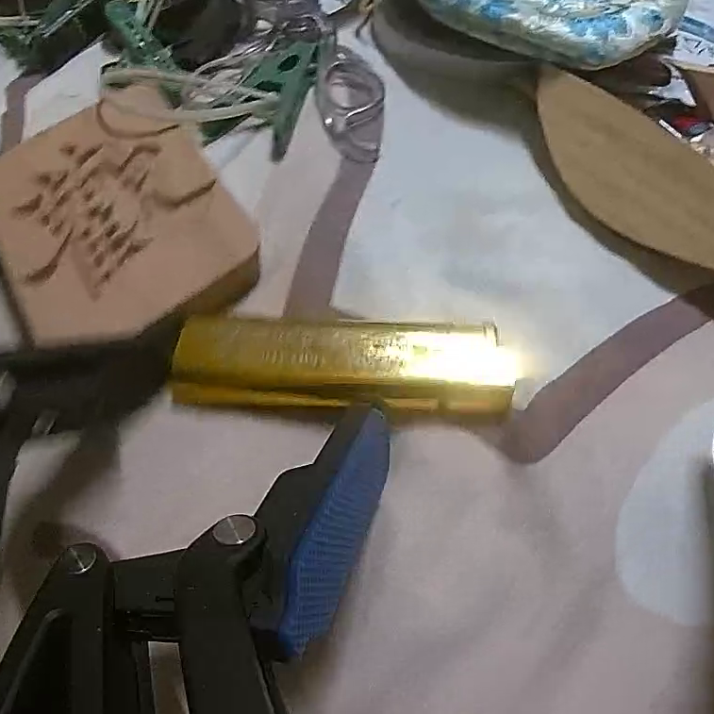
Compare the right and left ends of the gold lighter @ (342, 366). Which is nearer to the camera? Right
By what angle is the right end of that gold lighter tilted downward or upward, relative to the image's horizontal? 2° down
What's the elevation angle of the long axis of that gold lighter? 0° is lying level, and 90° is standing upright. 1°
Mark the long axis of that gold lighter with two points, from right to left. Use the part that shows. (517, 369) and (170, 357)
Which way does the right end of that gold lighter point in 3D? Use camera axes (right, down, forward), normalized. [0.99, 0.02, -0.14]
